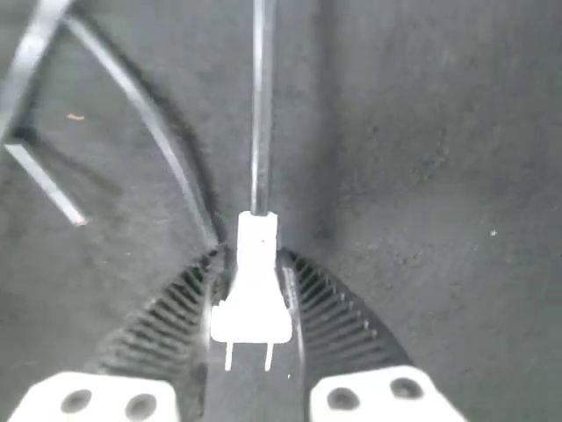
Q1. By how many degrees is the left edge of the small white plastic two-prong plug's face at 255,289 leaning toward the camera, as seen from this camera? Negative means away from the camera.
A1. 2

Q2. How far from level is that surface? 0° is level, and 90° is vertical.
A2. 22 degrees.

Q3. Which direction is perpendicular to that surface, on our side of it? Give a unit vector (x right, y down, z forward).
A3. x=0.10, y=0.05, z=-0.99

